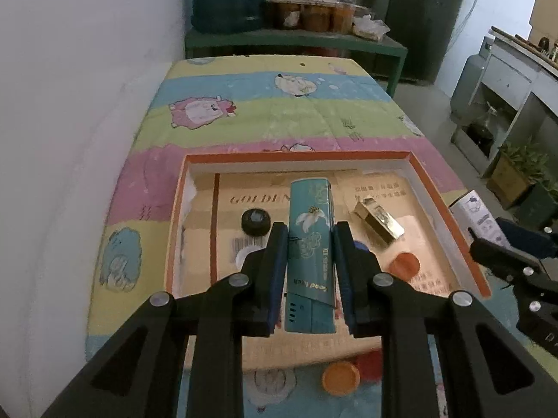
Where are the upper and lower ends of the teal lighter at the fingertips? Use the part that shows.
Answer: (309, 178) and (309, 333)
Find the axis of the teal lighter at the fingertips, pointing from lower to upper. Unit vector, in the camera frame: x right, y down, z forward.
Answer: [0.06, -0.90, 0.42]
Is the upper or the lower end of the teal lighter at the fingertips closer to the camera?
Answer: The lower end
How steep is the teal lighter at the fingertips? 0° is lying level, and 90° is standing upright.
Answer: 13 degrees
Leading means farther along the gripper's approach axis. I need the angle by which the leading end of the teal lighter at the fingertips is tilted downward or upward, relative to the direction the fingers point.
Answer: 39 degrees upward
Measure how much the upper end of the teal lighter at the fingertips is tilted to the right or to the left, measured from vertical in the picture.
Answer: 0 degrees
